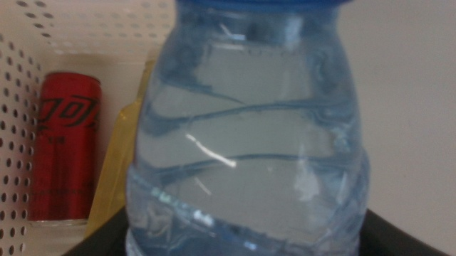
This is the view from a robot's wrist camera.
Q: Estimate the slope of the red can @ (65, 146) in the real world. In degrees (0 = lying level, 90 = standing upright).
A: 3 deg
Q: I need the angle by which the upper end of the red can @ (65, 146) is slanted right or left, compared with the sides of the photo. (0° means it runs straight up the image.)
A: right by 4 deg
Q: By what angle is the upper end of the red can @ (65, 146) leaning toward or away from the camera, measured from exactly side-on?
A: away from the camera by 10 deg
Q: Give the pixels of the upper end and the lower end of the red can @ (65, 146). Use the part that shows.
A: (70, 72) and (60, 222)
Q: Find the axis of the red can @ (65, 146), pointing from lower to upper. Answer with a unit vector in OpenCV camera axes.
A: (-0.05, -0.97, 0.22)
